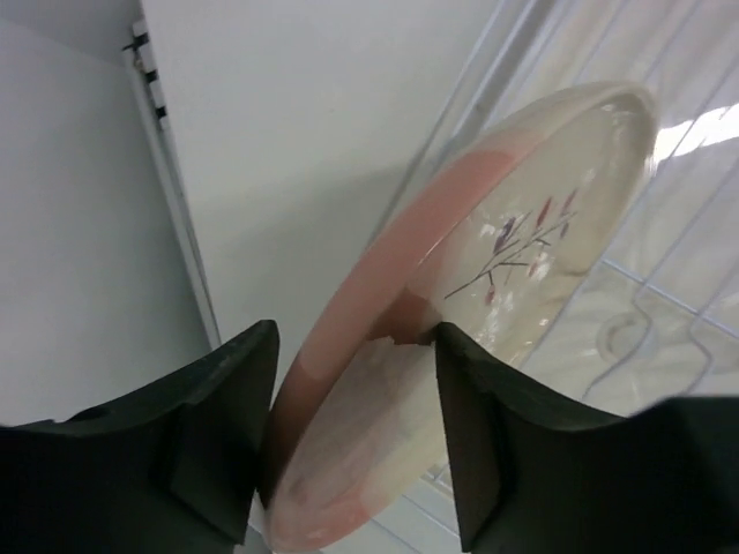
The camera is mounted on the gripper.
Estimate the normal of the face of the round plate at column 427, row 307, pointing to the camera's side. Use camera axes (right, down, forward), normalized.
[0.70, 0.53, -0.48]
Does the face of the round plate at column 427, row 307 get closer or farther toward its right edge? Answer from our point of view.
Farther
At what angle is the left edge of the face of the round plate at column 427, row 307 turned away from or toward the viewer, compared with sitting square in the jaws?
Toward by 45 degrees
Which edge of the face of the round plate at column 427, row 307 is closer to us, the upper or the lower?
Upper
